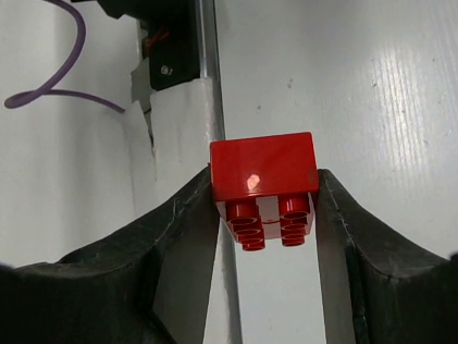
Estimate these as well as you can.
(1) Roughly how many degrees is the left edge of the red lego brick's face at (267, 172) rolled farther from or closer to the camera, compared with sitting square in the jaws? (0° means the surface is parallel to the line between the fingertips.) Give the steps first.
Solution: Normal (right, down, forward): x=-0.14, y=-0.30, z=-0.95
Line between the fingertips: x=0.99, y=0.01, z=-0.14
Result: 0 degrees
